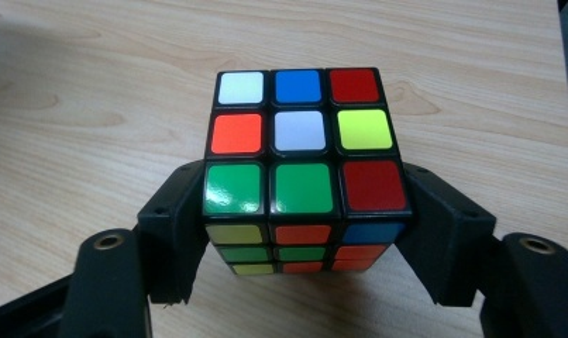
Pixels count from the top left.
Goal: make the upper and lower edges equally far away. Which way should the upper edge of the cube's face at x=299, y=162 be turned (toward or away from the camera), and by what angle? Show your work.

Normal (right, down, forward): x=0.00, y=-0.50, z=-0.87
Result: turn it toward the camera by 31 deg

